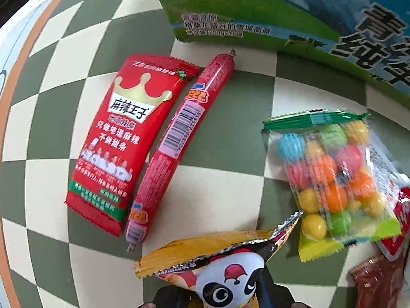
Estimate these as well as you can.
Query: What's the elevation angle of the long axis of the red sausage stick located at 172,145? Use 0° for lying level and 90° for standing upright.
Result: 0 degrees
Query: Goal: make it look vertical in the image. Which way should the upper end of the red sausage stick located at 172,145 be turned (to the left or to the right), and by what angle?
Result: turn it 27 degrees left
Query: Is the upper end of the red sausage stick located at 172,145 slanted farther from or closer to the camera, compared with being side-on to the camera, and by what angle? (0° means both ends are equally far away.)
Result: 4 degrees farther
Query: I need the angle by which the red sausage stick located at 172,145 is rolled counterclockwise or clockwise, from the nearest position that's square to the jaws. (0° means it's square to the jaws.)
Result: 27 degrees CW
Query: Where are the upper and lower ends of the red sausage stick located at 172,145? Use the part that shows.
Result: 229,52 and 128,247
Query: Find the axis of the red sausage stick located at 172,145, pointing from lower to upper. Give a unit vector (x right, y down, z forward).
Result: x=0.45, y=-0.89, z=0.09
